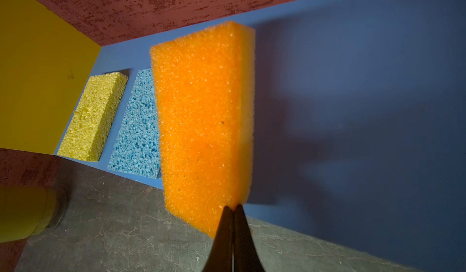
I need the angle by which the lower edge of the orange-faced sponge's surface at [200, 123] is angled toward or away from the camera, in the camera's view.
6 degrees away from the camera
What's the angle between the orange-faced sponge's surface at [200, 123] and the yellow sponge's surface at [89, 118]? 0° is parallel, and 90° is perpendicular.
25 degrees
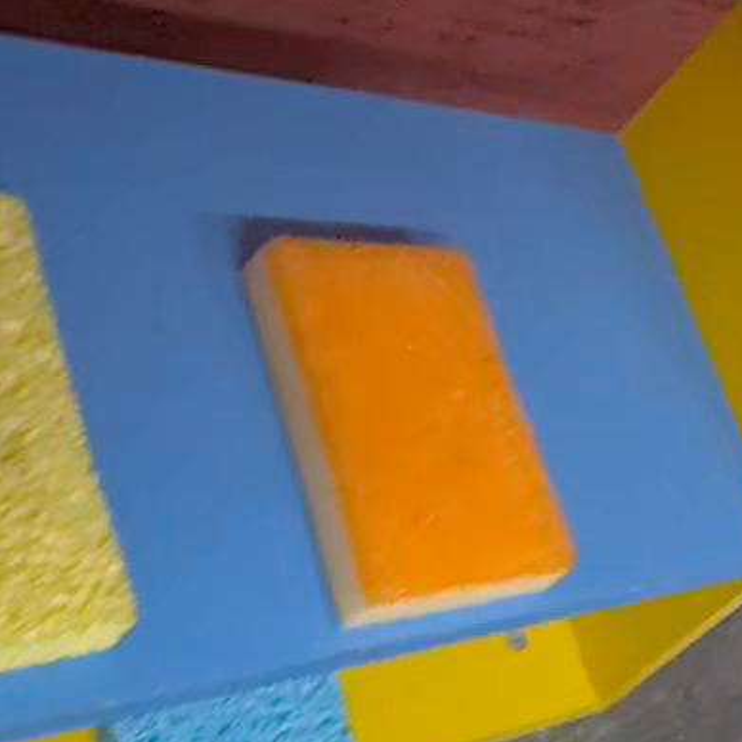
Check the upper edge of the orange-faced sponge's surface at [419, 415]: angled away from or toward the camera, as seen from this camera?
away from the camera
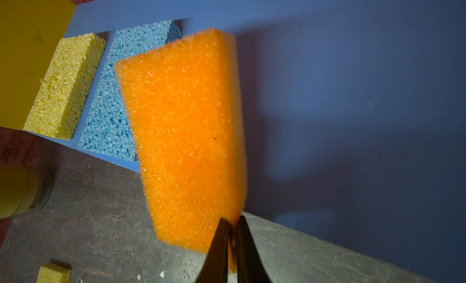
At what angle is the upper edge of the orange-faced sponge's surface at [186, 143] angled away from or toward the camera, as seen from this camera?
13 degrees toward the camera
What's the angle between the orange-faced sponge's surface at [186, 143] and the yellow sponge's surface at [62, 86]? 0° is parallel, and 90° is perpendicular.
22 degrees
